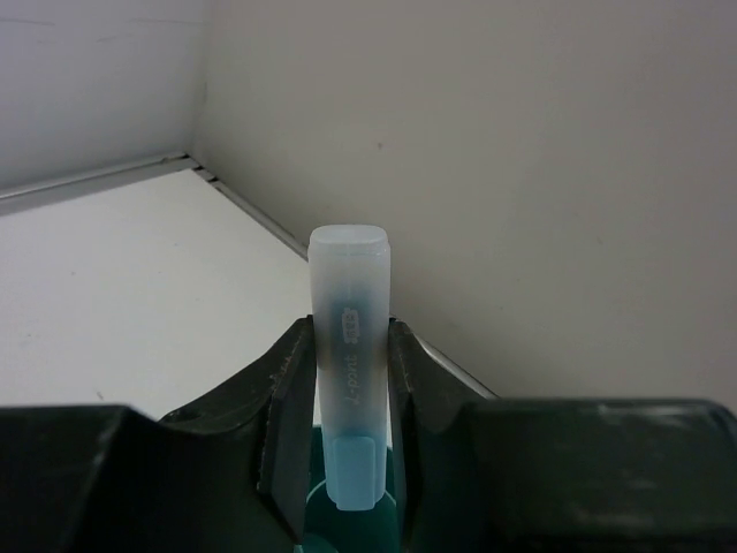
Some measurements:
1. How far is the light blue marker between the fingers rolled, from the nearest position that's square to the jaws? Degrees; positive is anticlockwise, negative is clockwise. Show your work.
Ends: upper (349,225); lower (356,510)
Axis, lower to upper (right, down, forward): x=-0.01, y=-0.91, z=-0.42
Fingers: x=0.00, y=-0.76, z=0.65
Result: 0
